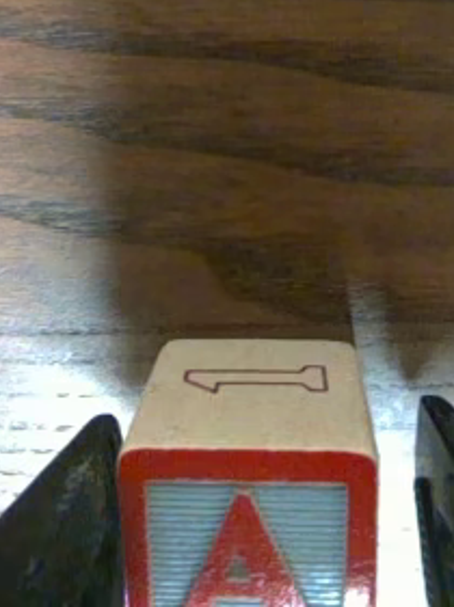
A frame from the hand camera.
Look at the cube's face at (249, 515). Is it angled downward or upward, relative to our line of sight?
downward
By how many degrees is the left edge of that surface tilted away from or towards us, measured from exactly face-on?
4 degrees away from us
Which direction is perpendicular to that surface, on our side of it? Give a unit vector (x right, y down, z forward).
[-0.09, 0.25, -0.96]
